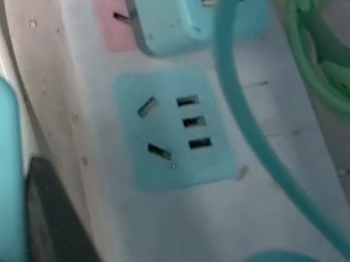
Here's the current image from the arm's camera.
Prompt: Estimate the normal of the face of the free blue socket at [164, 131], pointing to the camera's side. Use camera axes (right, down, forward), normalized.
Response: [0.34, -0.01, -0.94]

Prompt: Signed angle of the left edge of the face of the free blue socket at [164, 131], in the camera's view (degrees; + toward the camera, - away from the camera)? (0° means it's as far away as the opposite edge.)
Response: 19

